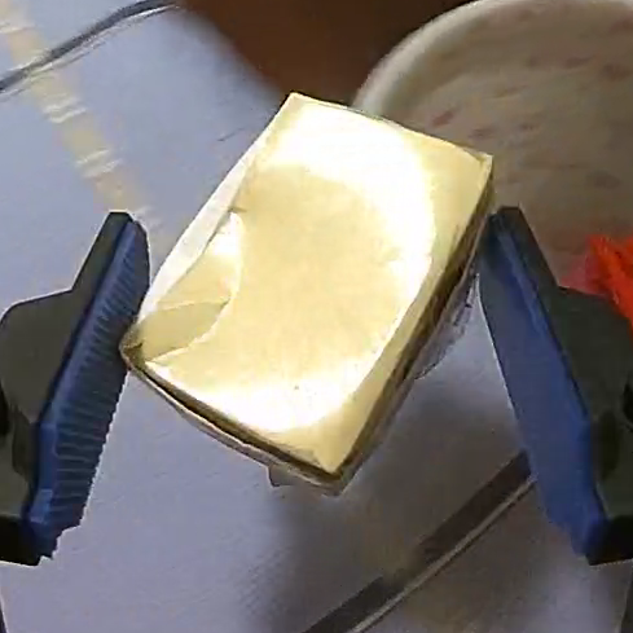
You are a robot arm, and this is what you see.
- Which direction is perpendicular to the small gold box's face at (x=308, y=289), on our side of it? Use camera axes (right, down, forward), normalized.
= [-0.16, -0.42, -0.89]
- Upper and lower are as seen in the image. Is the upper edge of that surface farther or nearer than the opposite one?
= farther
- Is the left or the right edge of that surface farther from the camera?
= the left edge
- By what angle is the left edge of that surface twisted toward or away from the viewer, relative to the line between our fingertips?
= away from the viewer by 10 degrees
